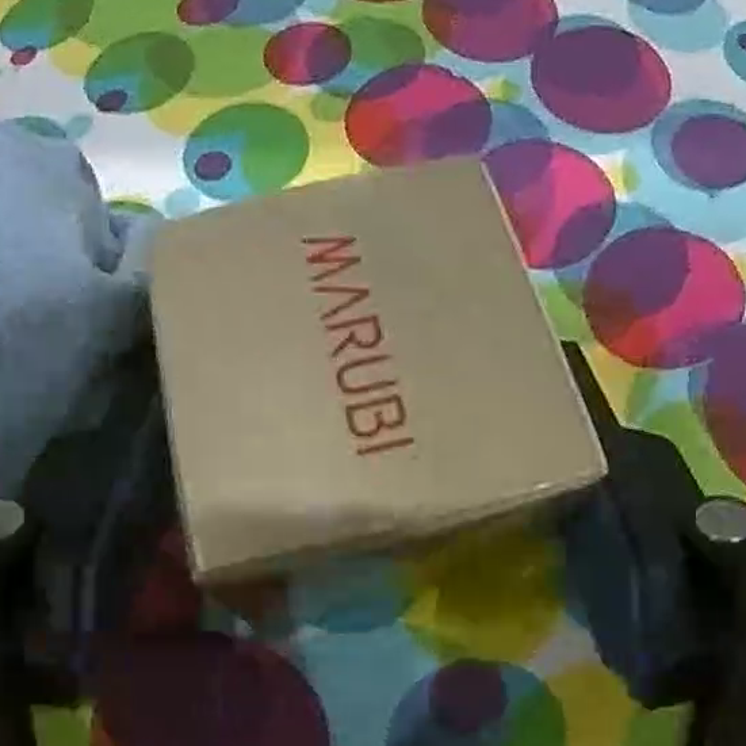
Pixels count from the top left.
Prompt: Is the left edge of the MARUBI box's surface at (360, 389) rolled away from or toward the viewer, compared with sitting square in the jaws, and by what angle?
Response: Away by 1 degree.

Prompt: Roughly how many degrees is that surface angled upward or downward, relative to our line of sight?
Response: Up by 21 degrees.

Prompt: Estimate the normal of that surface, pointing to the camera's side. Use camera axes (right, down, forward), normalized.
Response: [0.00, -0.37, -0.93]

